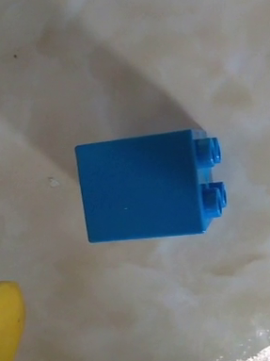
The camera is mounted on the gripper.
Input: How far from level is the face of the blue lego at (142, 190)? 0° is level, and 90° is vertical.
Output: 0°
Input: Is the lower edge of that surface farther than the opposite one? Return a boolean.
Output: True
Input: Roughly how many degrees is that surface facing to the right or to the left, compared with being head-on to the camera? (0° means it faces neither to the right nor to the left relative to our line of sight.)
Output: 18° to the left
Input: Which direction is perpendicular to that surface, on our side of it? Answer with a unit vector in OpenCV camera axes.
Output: [-0.32, 0.11, -0.94]
